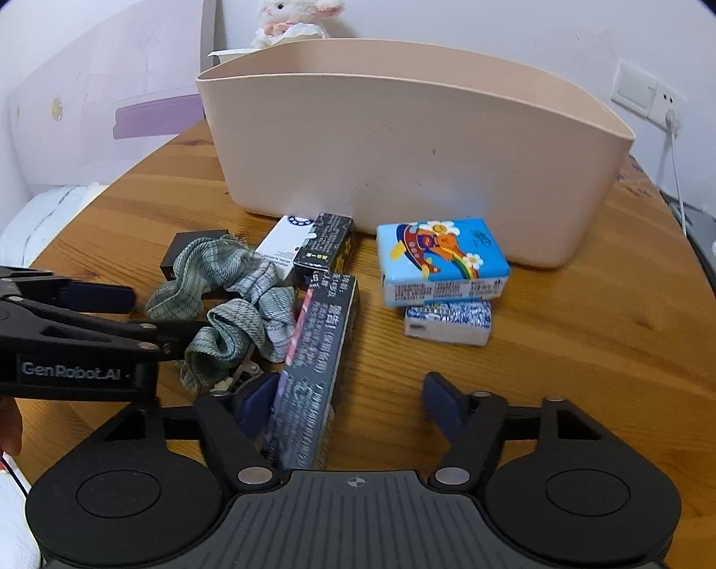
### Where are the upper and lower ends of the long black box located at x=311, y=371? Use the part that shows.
x=337, y=271 and x=286, y=470

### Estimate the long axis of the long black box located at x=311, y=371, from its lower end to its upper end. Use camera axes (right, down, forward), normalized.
x=0.15, y=-0.74, z=0.65

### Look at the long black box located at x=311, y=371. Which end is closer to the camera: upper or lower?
lower

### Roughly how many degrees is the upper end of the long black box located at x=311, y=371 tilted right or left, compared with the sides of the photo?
right by 14 deg

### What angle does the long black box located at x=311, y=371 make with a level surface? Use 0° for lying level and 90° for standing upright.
1 deg

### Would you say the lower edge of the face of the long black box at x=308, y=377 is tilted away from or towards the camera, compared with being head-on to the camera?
towards

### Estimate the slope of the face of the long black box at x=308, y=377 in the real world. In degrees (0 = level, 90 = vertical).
4 deg

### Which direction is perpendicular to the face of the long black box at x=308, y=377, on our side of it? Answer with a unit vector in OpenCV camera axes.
x=0.07, y=-0.65, z=-0.75

